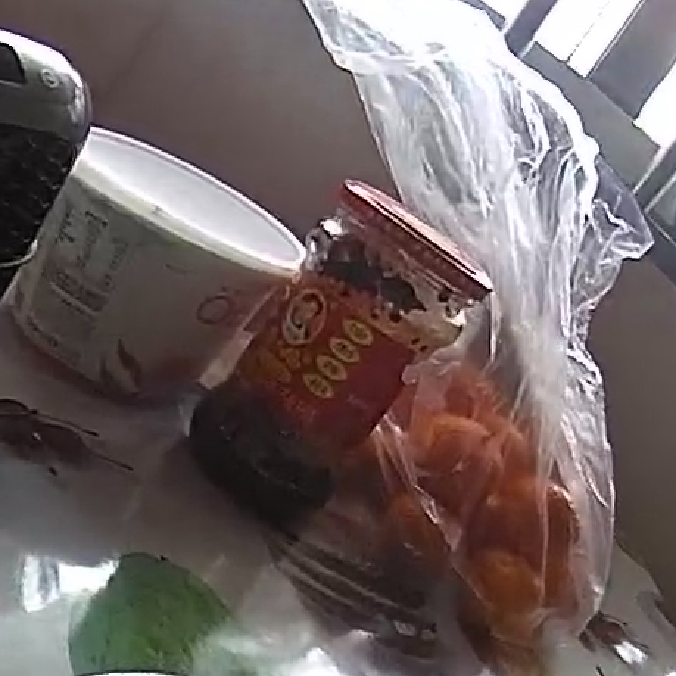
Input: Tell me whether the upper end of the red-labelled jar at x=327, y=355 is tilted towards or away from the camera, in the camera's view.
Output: towards
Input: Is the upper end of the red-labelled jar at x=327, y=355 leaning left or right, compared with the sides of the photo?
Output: right
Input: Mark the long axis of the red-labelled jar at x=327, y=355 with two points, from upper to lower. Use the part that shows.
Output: x=419, y=216 and x=231, y=495
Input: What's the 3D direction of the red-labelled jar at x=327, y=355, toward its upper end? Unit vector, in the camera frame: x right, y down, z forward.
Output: [0.55, -0.80, -0.24]
